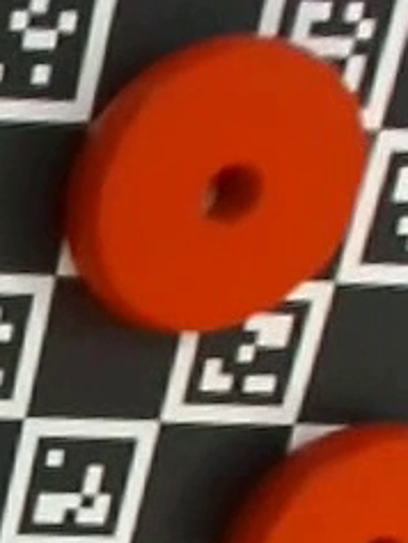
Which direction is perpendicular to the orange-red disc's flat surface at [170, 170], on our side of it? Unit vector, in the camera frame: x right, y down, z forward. (0.47, 0.15, -0.87)
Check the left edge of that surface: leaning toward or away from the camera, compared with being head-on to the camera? Toward.
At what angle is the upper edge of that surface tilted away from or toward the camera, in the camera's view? Toward by 6°.
